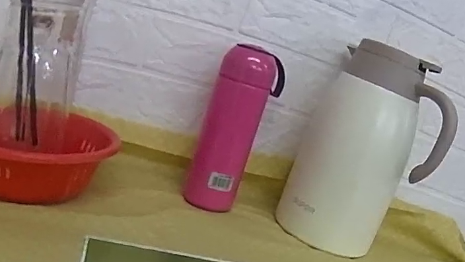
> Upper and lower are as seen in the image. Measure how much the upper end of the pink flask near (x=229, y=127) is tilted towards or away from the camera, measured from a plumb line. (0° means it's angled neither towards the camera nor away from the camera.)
5 degrees away
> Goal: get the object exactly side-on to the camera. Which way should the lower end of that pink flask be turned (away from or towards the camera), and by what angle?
turn it 7 degrees towards the camera
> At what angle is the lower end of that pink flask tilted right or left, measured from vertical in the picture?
18 degrees left
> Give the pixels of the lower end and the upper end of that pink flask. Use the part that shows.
(x=203, y=208) and (x=257, y=47)
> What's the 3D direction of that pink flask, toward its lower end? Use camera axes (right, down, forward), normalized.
x=-0.31, y=0.94, z=0.13
